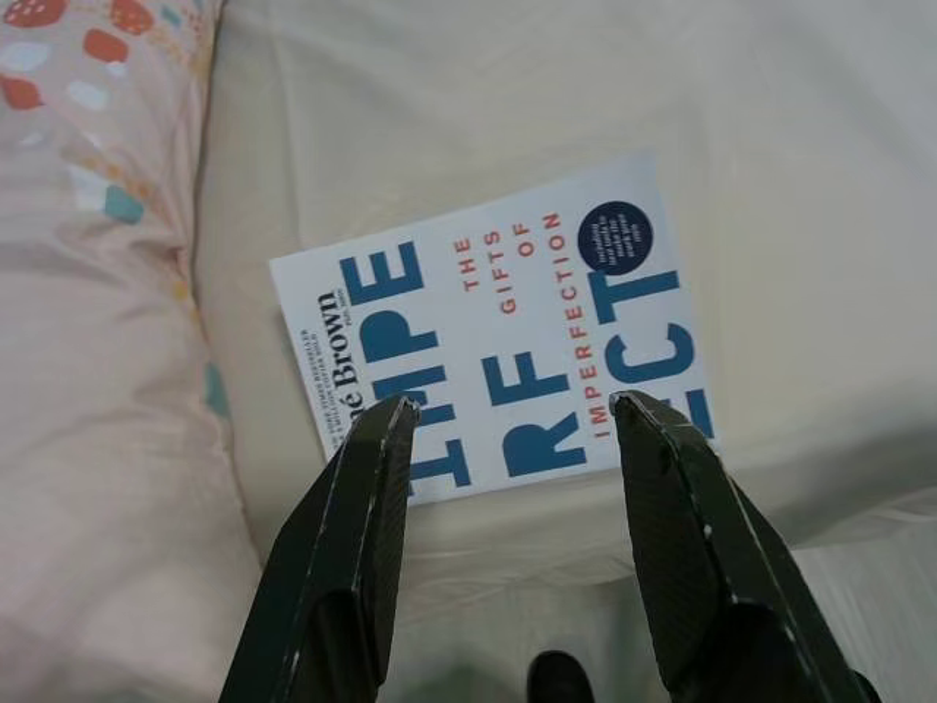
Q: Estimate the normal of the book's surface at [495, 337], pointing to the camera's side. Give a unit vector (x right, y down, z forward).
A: (-0.16, 0.04, -0.99)
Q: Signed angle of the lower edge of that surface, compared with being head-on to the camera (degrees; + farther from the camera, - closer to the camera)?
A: 1
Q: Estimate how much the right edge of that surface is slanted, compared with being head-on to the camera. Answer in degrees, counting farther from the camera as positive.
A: -7
